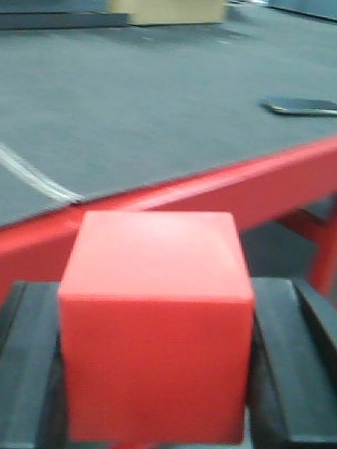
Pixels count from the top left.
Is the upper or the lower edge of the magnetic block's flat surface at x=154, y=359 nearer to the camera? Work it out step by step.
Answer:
Normal (right, down, forward): [0.04, 0.49, -0.87]
Result: Upper.
